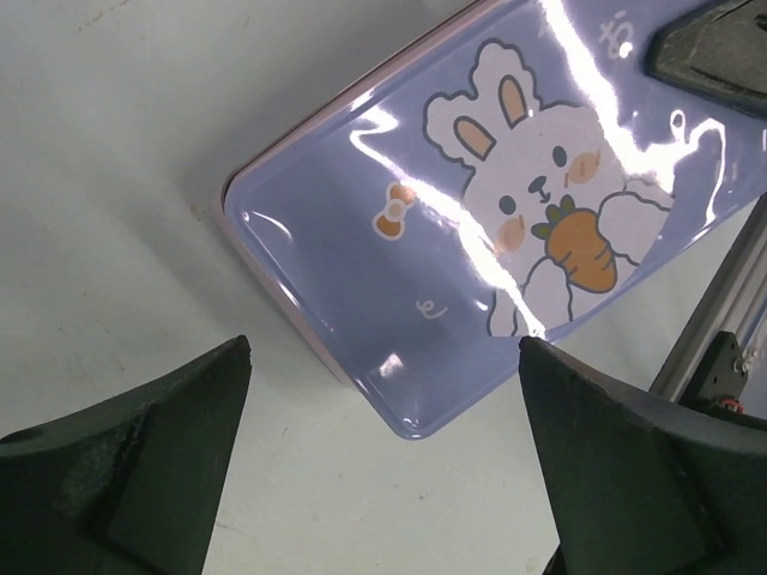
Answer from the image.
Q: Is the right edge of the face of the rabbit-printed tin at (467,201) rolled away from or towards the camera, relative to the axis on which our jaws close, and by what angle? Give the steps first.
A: Normal (right, down, forward): x=0.24, y=0.29, z=-0.93
Line between the fingertips: x=1.00, y=-0.01, z=-0.01
Result: away from the camera by 14 deg
